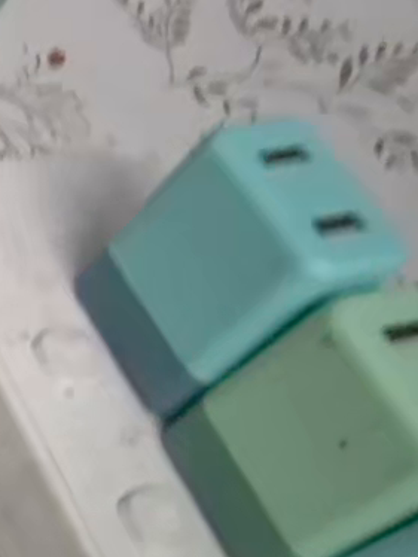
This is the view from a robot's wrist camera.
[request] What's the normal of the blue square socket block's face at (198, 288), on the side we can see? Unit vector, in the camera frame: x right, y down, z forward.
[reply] [-0.63, 0.11, -0.77]
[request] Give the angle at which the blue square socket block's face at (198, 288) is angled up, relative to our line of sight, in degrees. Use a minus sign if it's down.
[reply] -8
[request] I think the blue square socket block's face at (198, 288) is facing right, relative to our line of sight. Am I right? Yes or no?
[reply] No
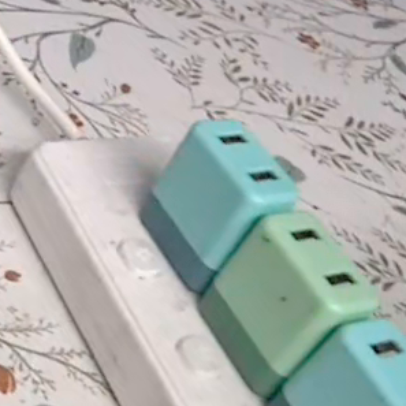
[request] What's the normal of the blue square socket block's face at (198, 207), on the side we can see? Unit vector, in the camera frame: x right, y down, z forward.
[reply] [-0.68, 0.08, -0.73]
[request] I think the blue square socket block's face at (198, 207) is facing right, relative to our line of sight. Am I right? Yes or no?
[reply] No
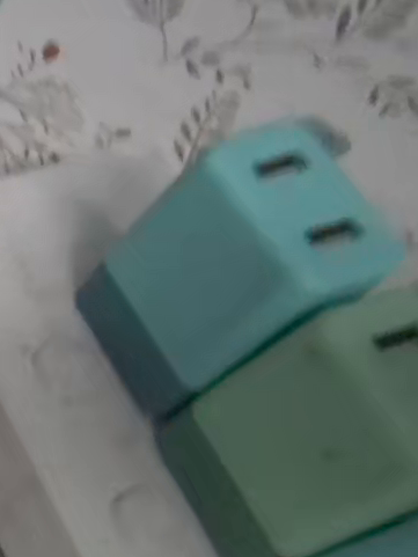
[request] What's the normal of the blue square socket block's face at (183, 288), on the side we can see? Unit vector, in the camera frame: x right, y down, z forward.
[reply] [-0.62, 0.20, -0.76]
